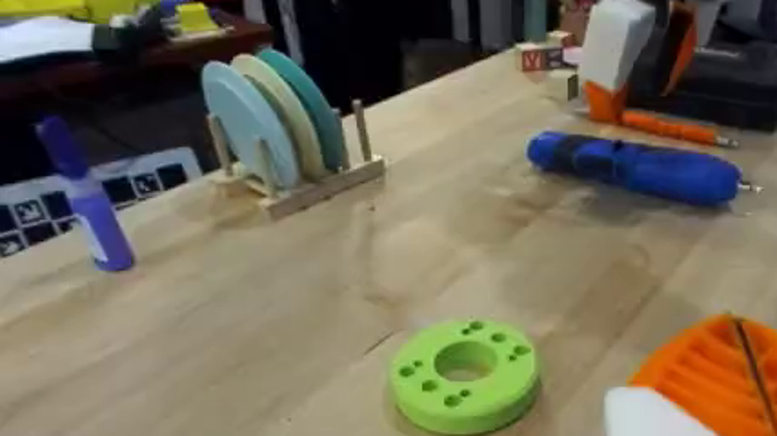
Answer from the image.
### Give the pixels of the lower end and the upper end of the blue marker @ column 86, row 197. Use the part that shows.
column 121, row 270 and column 49, row 118

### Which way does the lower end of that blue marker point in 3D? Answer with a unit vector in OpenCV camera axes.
(0.17, 0.90, 0.41)

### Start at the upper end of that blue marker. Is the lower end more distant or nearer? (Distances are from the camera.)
More distant

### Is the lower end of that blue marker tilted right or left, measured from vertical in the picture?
Right

